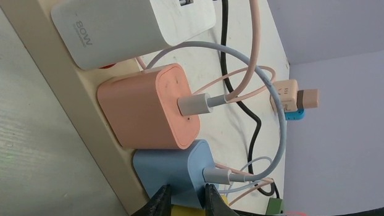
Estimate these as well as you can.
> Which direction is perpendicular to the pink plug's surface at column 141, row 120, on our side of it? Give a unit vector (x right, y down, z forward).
x=-0.41, y=0.44, z=-0.80
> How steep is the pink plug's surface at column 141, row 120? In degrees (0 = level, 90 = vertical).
88°
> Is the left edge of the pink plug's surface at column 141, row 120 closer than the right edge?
Nope
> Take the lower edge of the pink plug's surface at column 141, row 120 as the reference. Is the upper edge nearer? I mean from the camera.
Yep
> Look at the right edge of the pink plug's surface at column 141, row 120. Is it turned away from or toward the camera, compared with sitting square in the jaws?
Toward
